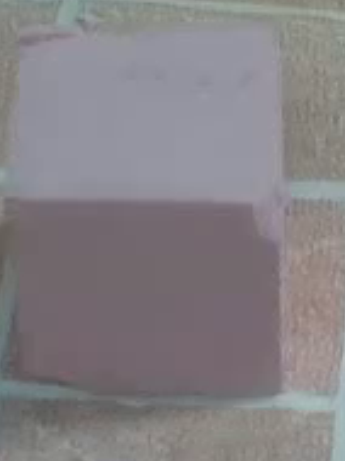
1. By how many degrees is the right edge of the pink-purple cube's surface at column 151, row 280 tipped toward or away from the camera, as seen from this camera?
Toward the camera by 7°.
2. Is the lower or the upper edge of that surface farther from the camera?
The lower edge.
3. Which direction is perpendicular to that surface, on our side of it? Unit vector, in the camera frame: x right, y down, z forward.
x=-0.08, y=0.70, z=-0.71
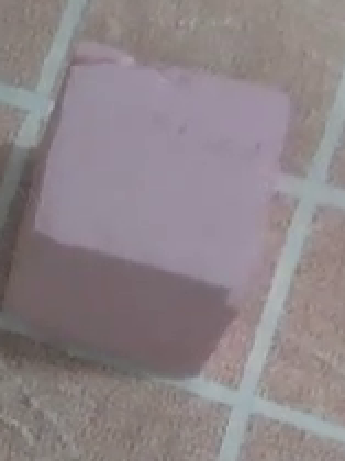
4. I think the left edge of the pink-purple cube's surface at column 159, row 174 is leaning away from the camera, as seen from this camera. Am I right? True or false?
False.
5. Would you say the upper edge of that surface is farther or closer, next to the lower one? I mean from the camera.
Farther.
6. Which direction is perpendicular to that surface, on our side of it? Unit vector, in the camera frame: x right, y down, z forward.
x=0.23, y=-0.41, z=-0.88
